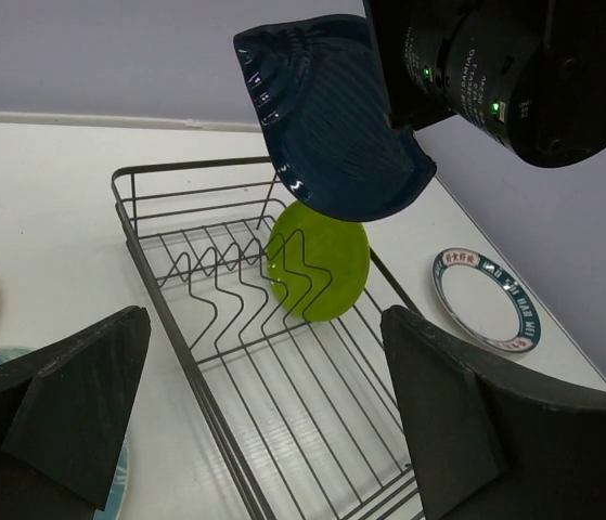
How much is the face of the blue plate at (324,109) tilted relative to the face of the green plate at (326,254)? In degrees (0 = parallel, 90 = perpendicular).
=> 20°.
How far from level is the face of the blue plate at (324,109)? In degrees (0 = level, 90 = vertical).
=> 82°.
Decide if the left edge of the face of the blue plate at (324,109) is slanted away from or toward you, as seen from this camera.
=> Away from me.
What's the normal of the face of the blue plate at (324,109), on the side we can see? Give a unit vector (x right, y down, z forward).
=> [-0.53, 0.31, -0.79]
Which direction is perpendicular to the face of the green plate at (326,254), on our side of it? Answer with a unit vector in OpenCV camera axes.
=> [-0.59, -0.03, -0.81]
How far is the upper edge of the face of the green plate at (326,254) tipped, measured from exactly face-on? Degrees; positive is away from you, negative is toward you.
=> 3
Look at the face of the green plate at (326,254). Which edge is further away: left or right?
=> The left edge.
